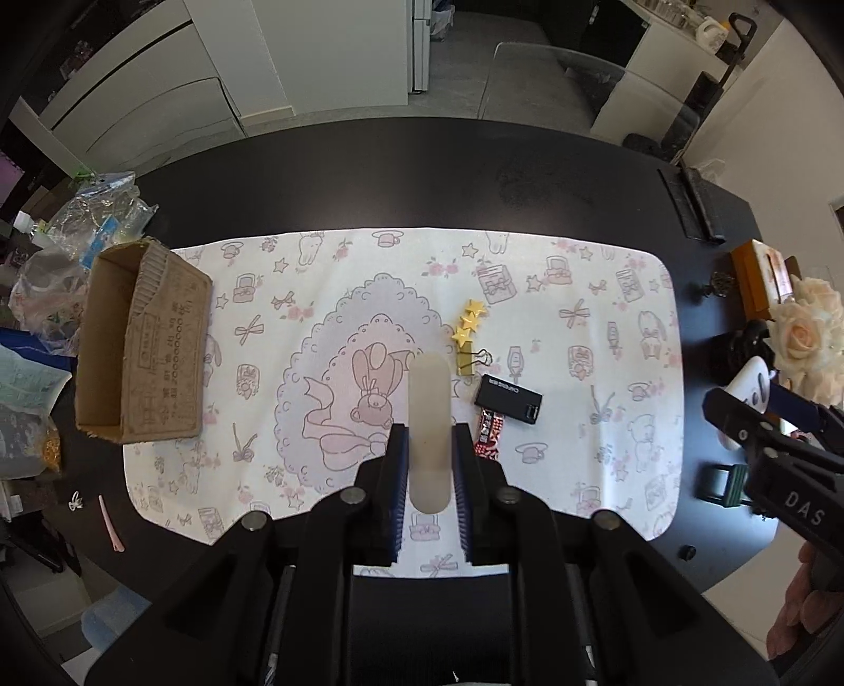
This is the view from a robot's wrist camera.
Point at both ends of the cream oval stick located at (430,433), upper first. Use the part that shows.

(430,353) and (430,513)

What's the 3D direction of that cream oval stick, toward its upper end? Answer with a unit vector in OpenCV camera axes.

x=0.00, y=-0.99, z=0.16

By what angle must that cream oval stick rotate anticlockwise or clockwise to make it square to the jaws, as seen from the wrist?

0°

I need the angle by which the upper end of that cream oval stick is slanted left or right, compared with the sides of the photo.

0°

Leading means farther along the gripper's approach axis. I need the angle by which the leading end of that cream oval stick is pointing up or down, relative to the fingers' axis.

66° up

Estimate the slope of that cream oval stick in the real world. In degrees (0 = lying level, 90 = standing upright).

1°

